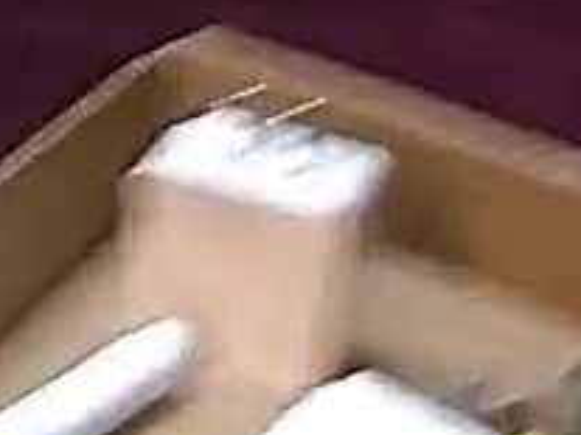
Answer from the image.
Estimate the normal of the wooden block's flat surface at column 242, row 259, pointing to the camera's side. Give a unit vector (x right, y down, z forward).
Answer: (-0.31, 0.45, -0.84)
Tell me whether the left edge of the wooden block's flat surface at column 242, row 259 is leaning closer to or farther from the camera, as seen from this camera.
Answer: farther
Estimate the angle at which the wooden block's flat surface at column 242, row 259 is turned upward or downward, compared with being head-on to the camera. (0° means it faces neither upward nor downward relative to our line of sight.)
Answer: down by 30°
